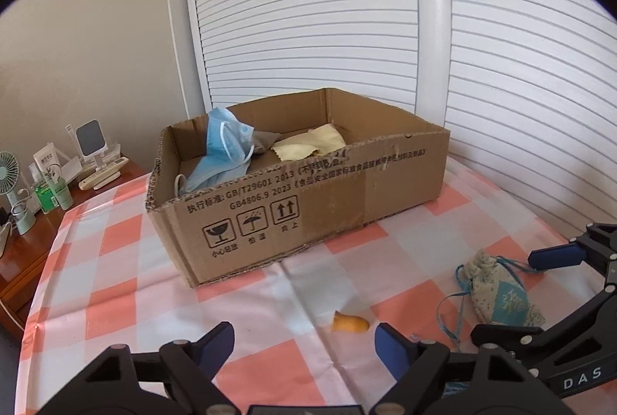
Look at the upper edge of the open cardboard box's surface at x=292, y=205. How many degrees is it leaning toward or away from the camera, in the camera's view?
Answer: 32° toward the camera
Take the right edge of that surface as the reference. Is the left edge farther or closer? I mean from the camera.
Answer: Closer
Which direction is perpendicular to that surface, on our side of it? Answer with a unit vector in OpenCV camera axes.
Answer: [0.42, 0.50, -0.76]
